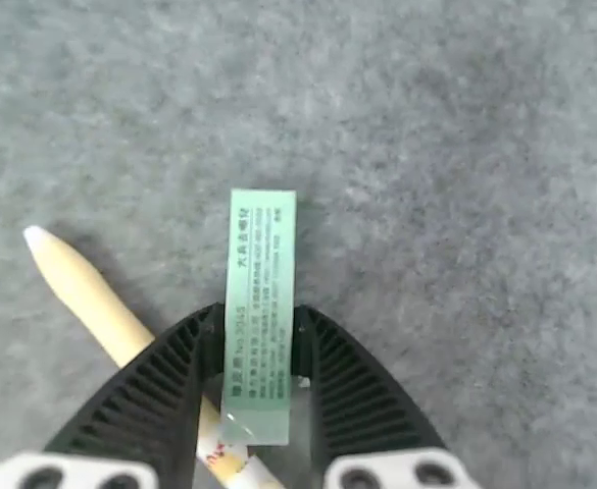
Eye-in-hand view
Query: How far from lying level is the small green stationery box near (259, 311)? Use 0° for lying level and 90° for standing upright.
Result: 2°
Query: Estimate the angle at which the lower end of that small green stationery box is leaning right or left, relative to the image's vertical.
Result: 0°
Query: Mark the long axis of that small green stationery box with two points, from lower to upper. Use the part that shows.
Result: (259, 444) and (259, 189)
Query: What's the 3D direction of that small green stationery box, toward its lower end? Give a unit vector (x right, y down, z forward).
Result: [0.01, 1.00, -0.07]
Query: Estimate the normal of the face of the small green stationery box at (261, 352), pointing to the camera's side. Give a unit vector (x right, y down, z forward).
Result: [0.09, -0.10, -0.99]
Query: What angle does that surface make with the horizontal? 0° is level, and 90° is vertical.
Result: 5°
